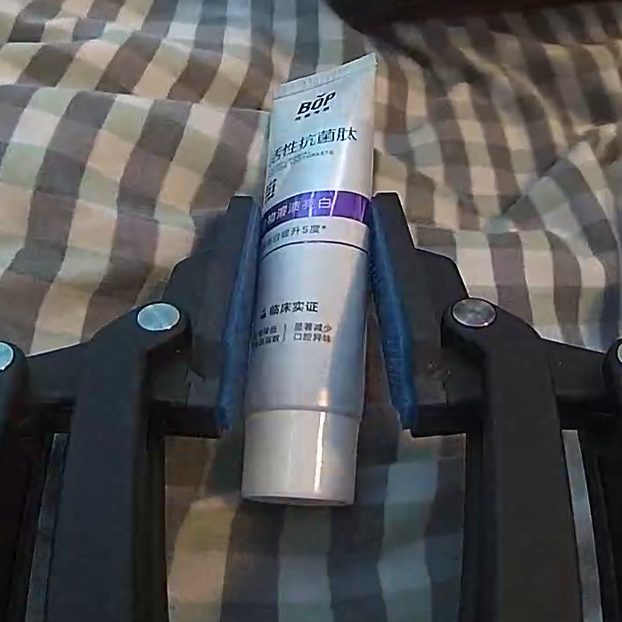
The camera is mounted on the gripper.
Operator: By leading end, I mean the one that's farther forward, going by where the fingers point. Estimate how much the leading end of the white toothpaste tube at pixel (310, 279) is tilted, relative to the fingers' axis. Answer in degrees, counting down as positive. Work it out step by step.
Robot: Ends: upper (322, 51); lower (297, 503)
Axis, lower to upper (right, down, forward): [0.05, -0.91, 0.41]
Fingers: [-0.01, -0.64, 0.77]
Result: -26
